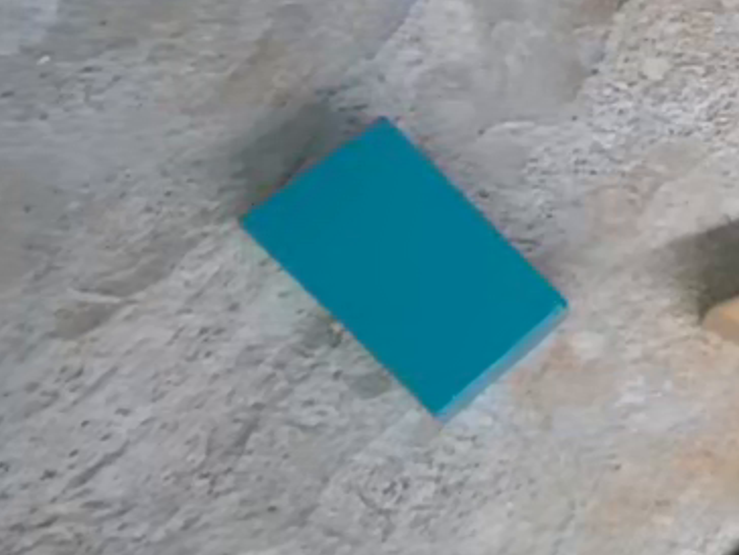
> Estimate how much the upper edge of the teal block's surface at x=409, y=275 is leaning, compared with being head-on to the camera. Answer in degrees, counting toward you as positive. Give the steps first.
Normal (right, down, forward): x=-0.12, y=-0.11, z=-0.99
Result: -6
